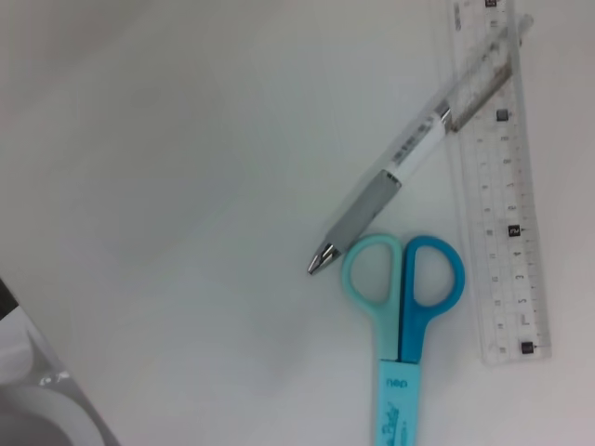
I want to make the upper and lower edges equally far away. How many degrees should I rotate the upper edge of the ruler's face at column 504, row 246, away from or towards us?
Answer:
turn it towards us by 4 degrees
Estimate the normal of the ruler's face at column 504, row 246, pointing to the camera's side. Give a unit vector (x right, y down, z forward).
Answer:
[-0.07, -0.11, -0.99]
